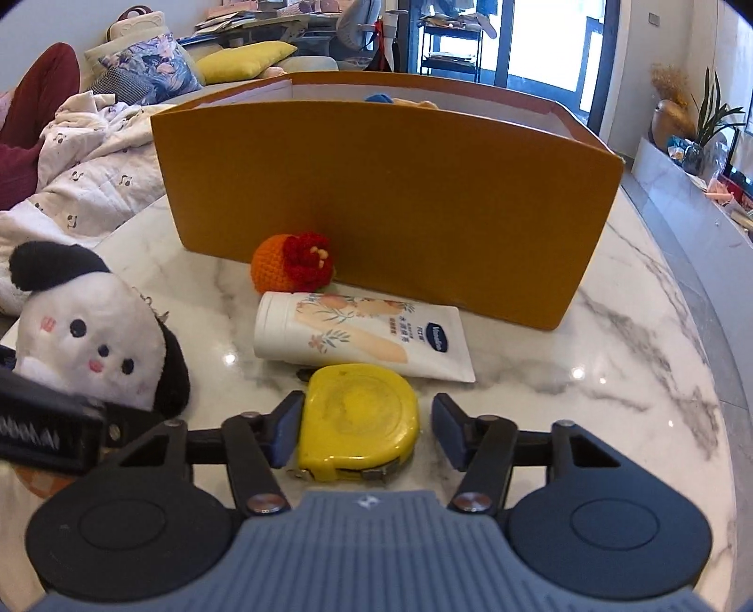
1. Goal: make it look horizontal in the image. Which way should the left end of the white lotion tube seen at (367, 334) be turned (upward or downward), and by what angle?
turn it 8° down
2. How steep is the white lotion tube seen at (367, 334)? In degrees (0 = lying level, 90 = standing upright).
12°
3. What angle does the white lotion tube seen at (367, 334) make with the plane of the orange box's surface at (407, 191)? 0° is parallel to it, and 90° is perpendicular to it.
19°
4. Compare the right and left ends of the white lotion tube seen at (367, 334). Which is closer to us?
left
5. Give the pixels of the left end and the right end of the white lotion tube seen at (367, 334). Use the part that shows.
(256, 318) and (479, 350)
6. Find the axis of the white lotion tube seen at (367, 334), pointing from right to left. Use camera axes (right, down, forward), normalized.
x=-0.97, y=-0.15, z=-0.19
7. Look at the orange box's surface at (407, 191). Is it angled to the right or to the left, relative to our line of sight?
left
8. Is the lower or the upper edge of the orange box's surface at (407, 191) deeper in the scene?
lower
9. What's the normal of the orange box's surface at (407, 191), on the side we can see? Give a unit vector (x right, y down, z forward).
x=-0.30, y=0.64, z=-0.71
